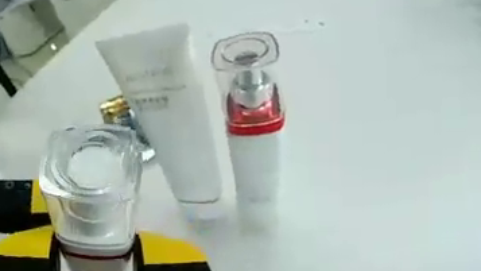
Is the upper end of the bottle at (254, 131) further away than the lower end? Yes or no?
no
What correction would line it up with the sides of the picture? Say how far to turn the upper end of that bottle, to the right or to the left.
turn it right by 3 deg
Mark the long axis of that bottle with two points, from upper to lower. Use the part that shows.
(243, 33) and (253, 228)
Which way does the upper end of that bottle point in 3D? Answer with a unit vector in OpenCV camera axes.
x=-0.08, y=-0.79, z=-0.61
